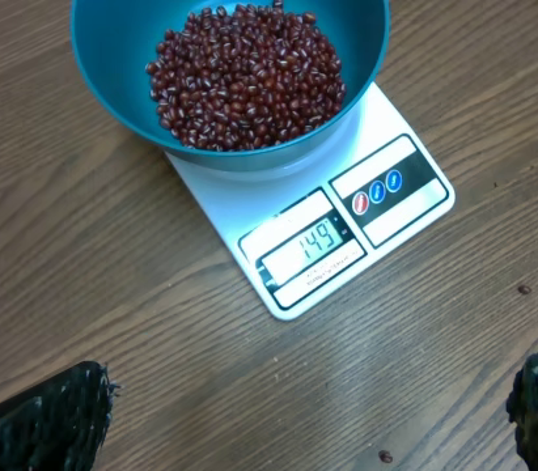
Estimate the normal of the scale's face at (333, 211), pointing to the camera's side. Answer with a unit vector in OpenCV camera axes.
x=-0.02, y=-0.16, z=-0.99

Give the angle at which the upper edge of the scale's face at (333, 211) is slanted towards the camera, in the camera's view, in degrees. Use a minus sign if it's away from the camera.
-13

